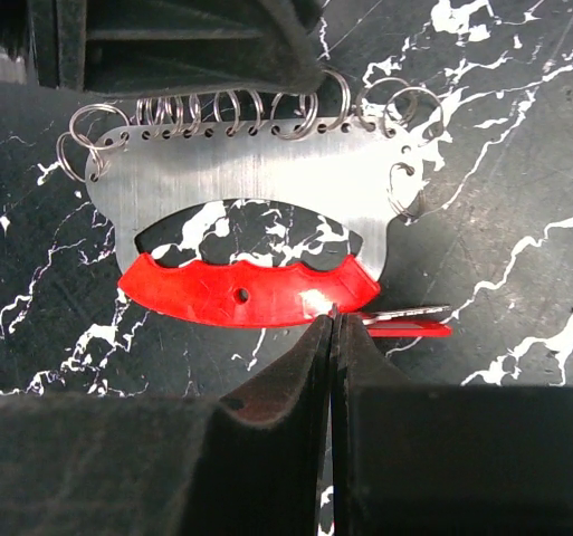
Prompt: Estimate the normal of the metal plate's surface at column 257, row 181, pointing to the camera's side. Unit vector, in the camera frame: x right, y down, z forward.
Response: [-0.30, 0.08, -0.95]

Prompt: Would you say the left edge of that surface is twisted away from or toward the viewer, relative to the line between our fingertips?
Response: Away from the viewer.

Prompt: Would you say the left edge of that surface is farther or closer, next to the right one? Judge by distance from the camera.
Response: Farther.

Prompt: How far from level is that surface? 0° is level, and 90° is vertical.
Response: 2°.

